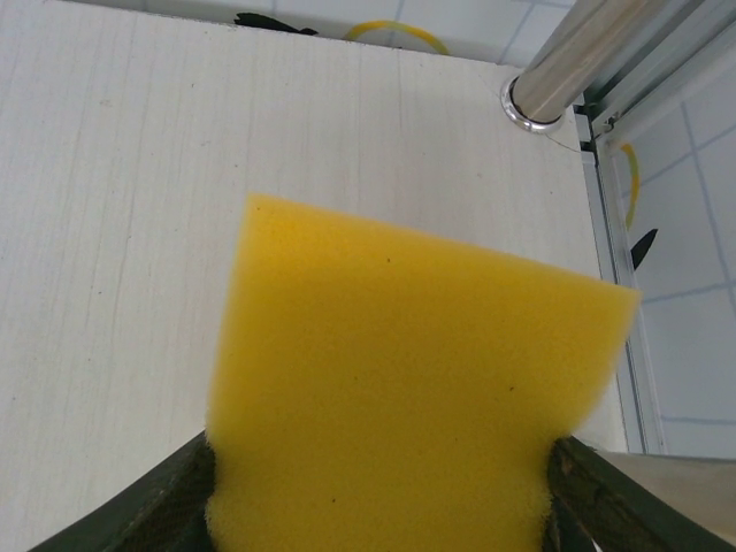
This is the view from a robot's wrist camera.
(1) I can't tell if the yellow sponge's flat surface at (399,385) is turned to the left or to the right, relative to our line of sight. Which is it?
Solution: right
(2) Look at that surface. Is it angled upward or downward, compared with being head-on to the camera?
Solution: down
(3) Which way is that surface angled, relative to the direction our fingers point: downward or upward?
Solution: up
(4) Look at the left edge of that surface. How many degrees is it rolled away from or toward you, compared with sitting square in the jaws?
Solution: 7 deg toward
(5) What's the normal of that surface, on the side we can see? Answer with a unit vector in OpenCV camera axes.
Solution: (0.09, 0.10, -0.99)
